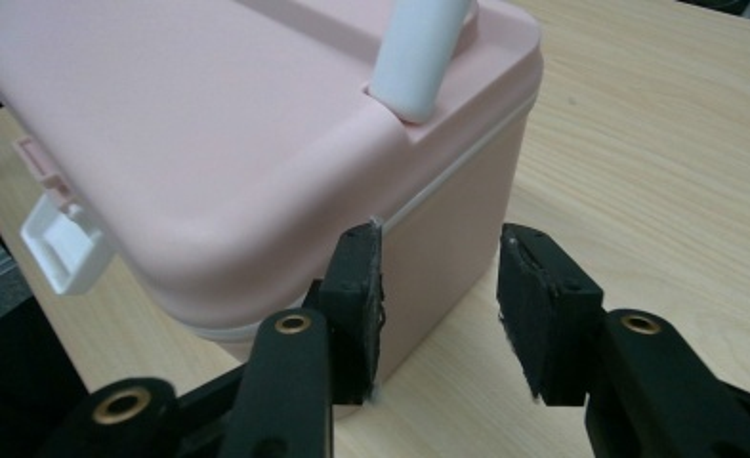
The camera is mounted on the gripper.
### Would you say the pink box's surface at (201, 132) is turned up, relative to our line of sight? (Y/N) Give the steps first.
Normal (right, down, forward): [-0.13, -0.57, -0.81]
Result: Y

